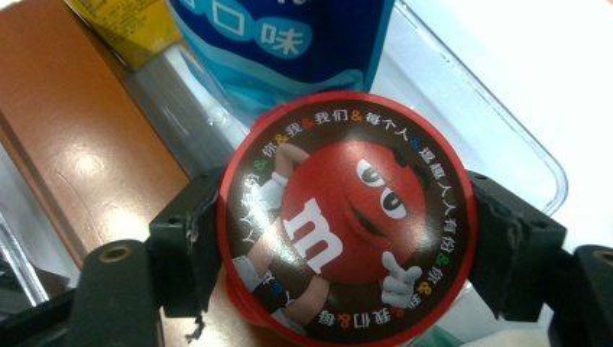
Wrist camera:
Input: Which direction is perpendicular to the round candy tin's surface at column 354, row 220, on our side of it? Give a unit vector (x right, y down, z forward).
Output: [0.00, -0.13, -0.99]
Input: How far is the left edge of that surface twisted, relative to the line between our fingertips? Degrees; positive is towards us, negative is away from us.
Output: -1
